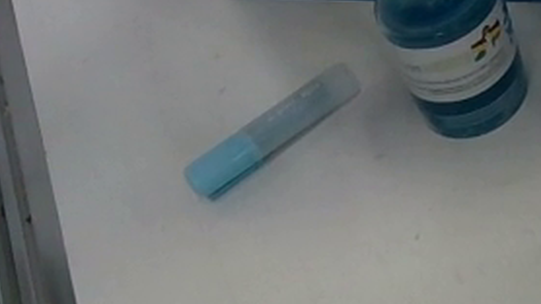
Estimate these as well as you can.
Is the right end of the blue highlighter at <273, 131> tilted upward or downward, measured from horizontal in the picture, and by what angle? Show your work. Ends: right <354, 75>; left <192, 188>
Result: 35° up.
